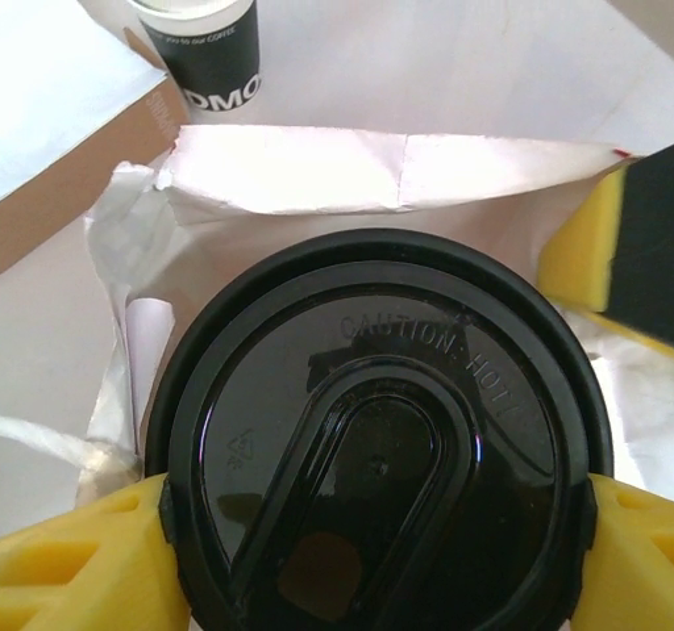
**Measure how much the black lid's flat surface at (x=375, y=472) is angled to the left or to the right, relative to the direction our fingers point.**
to the right by 1°

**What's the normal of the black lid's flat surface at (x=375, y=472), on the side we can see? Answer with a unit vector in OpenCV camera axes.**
x=-0.07, y=-0.19, z=-0.98

